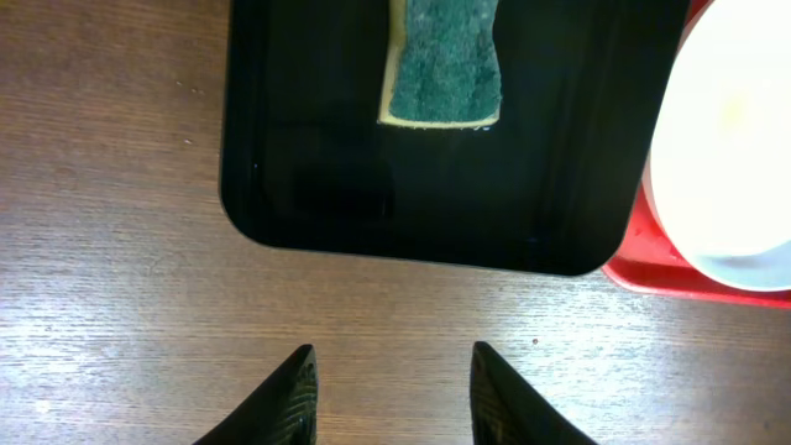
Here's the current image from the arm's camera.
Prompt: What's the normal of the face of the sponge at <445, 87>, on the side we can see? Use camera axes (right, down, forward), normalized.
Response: [0.10, 0.23, -0.97]

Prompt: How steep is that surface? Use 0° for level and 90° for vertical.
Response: 2 deg

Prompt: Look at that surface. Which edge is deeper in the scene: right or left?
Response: right

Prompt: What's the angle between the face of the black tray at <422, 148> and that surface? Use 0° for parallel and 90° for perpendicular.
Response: 1 deg

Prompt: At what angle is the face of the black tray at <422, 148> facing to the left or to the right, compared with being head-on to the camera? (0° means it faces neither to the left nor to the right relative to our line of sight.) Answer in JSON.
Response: {"direction": "right", "degrees": 10}

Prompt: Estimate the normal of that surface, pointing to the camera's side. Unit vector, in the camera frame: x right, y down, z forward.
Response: [0.11, 0.24, -0.97]

